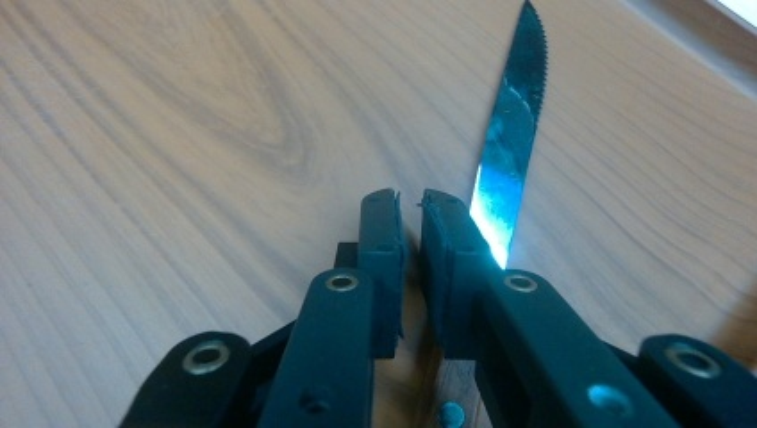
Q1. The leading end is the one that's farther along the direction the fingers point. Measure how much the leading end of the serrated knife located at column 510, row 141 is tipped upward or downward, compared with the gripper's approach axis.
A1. up by 53 degrees

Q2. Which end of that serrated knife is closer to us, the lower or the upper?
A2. lower

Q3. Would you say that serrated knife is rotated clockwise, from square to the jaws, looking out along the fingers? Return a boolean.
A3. true

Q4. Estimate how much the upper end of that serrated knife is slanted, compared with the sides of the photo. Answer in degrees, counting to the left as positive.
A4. -12

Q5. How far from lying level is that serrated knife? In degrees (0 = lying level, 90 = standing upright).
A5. 0 degrees

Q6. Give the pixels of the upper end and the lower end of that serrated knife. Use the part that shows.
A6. column 539, row 1 and column 484, row 262

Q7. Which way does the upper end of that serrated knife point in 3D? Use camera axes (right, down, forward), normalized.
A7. (0.29, -0.90, 0.33)

